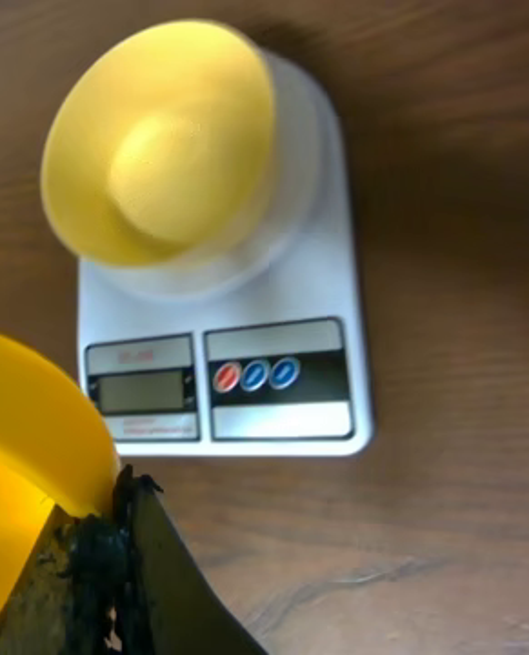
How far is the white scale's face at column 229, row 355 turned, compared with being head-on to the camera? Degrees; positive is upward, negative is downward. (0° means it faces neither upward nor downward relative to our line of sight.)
3
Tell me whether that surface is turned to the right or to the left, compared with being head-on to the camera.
left
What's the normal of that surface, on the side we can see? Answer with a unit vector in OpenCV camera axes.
[-0.30, -0.09, -0.95]
